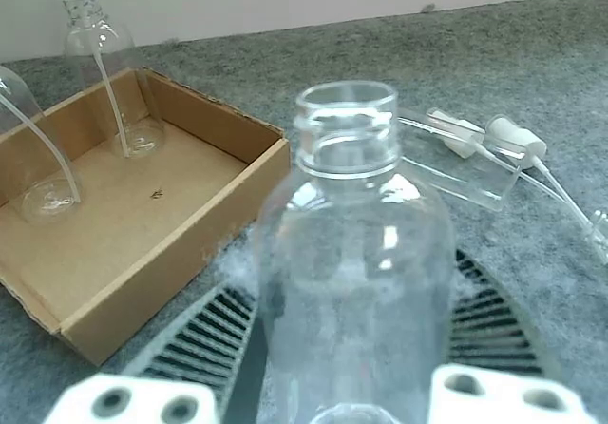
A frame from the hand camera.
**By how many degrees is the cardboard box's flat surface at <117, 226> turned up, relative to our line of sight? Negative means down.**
42

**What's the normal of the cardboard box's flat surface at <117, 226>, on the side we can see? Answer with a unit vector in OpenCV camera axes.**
(-0.03, -0.65, -0.76)

